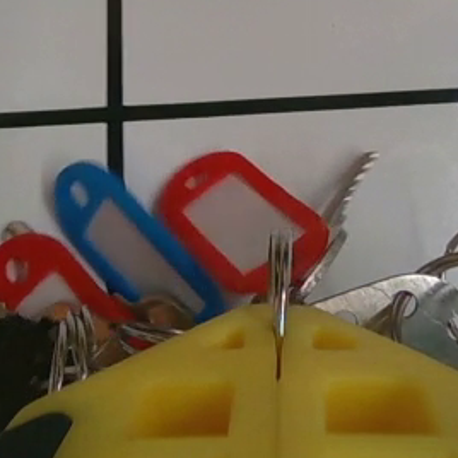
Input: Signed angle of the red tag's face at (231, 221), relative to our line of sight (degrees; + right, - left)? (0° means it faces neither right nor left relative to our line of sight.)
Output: 2
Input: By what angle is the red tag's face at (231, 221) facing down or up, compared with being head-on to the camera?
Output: 11 degrees up
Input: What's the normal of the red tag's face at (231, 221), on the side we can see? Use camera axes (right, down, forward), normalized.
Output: (0.03, -0.18, -0.98)
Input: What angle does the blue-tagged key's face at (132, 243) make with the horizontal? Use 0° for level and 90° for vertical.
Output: 2 degrees
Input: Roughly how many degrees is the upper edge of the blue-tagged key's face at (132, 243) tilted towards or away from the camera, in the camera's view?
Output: 8 degrees away
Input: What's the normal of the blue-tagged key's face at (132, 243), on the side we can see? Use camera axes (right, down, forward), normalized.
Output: (0.02, -0.16, -0.99)
